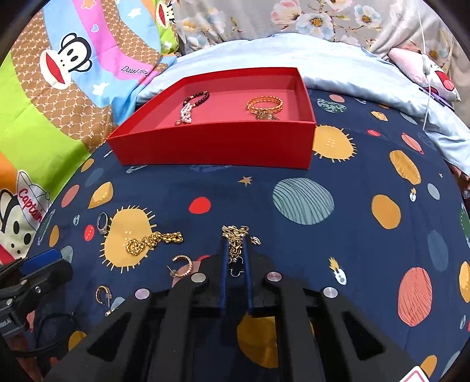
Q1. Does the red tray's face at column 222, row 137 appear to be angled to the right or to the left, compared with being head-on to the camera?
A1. Left

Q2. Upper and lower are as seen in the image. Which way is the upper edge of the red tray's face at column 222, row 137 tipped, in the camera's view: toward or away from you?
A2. Toward

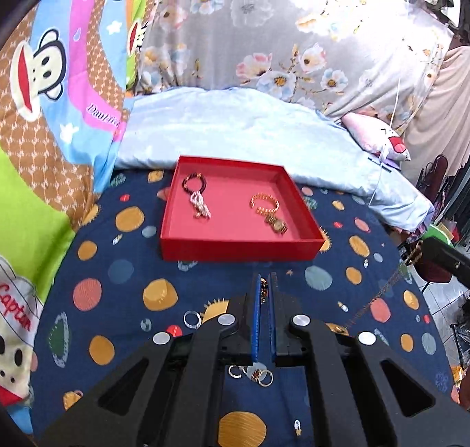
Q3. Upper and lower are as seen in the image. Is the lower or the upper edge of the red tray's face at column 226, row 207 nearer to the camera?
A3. Lower

